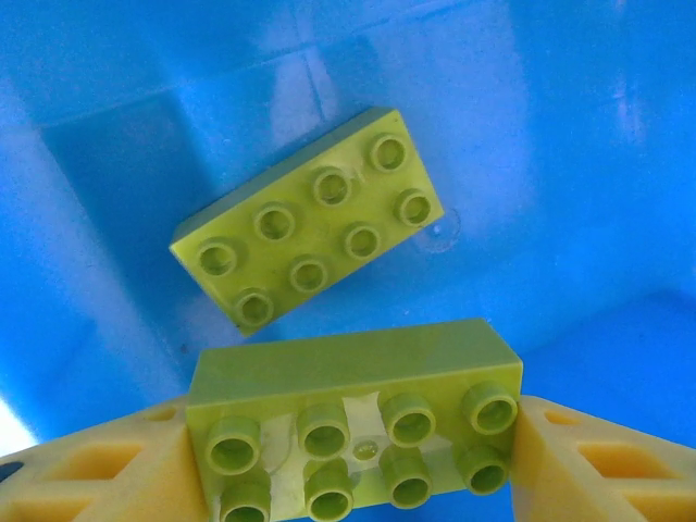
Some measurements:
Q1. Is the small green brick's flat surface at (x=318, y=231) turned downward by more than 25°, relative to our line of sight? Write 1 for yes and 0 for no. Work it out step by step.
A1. Normal (right, down, forward): (0.23, 0.31, -0.92)
Result: 0

